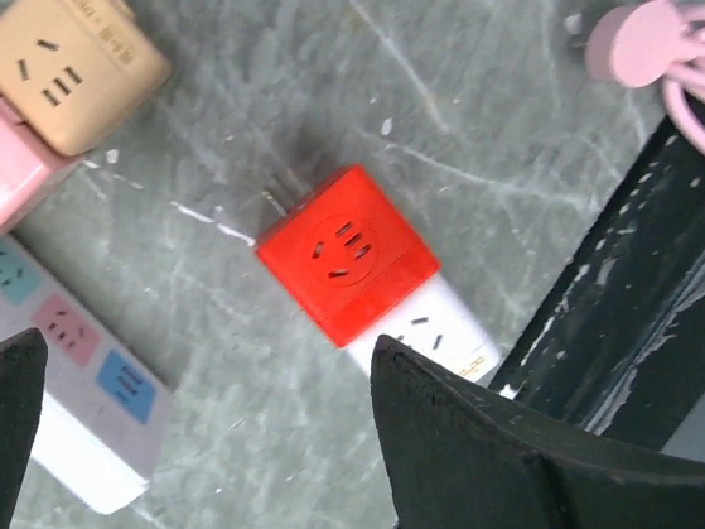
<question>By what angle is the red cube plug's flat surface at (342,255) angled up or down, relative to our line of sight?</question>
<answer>8° down.</answer>
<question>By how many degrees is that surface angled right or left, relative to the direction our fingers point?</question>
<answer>3° left.</answer>
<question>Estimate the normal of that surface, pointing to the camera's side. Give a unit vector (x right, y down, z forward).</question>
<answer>(0.17, 0.15, -0.97)</answer>
